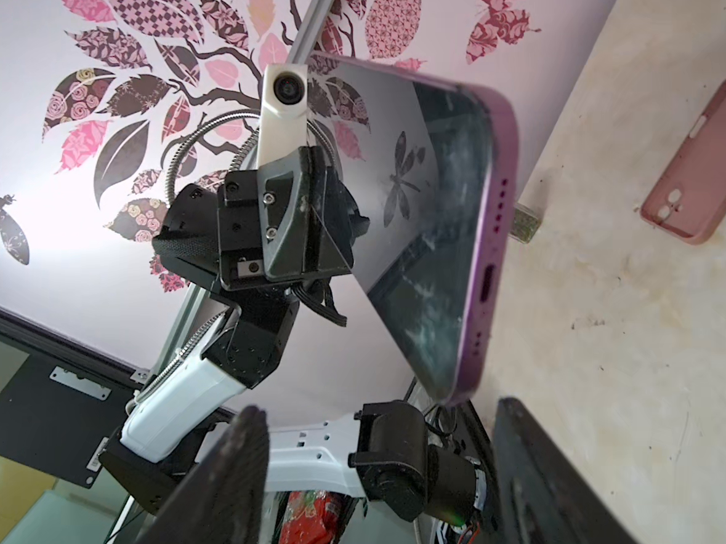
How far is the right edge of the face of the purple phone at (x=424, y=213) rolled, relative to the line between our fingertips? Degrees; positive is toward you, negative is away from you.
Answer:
68
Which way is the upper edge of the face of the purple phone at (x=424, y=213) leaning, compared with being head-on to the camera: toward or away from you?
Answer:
Toward.
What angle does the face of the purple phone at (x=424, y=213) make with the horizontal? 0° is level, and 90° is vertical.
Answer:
32°.
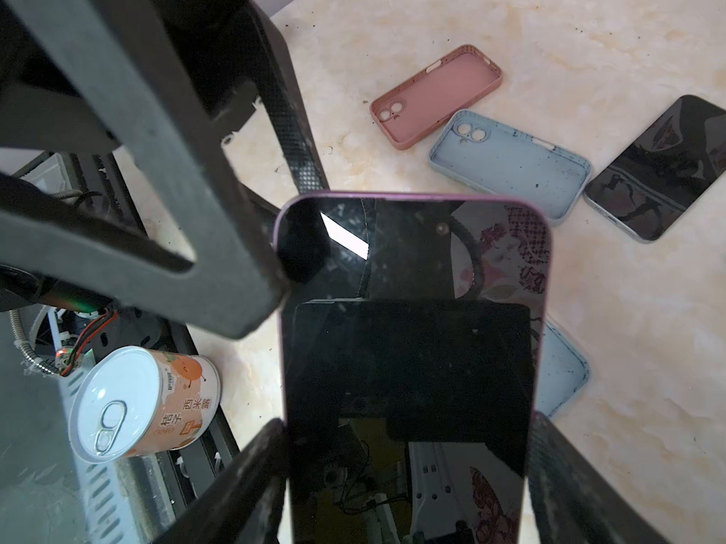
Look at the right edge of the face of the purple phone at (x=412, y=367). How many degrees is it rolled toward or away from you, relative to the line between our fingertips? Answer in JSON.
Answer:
{"direction": "toward", "degrees": 1}
